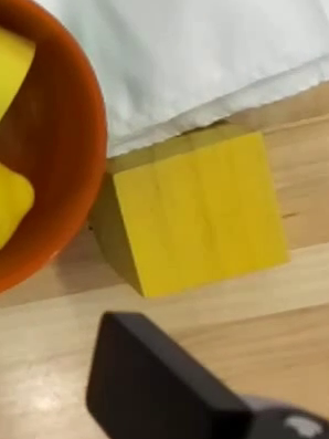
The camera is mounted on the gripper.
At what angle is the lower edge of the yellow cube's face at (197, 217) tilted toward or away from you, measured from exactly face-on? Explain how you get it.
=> Normal (right, down, forward): x=0.25, y=0.25, z=-0.94
Result: Away from me by 15 degrees
